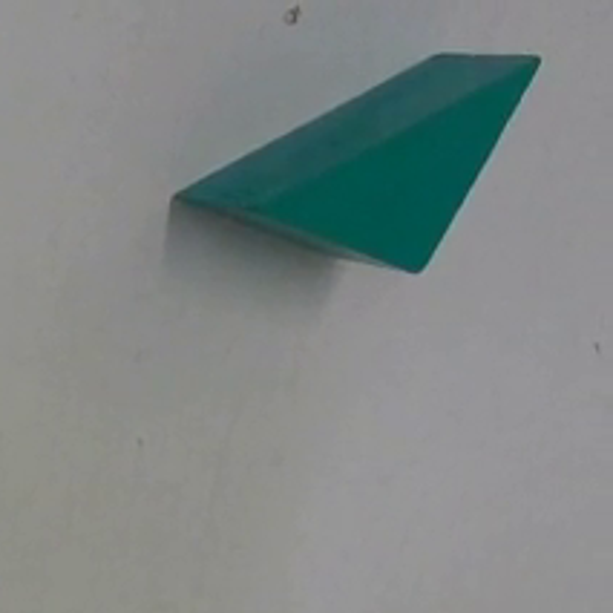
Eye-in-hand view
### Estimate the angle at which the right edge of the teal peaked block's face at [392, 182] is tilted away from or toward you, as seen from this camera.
away from me by 33 degrees

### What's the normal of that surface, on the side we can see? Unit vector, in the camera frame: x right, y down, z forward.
[0.50, 0.19, -0.84]

